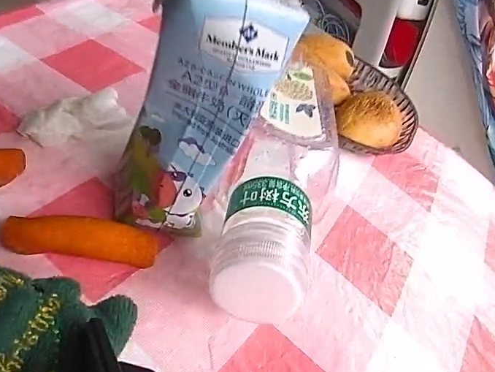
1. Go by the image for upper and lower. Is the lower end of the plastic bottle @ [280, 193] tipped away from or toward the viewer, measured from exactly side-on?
Toward the viewer.
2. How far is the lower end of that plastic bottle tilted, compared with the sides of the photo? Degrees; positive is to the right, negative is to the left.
-14
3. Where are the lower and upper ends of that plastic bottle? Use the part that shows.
[241, 318] and [304, 65]
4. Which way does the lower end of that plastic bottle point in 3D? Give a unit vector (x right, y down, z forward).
[-0.24, 0.72, -0.65]
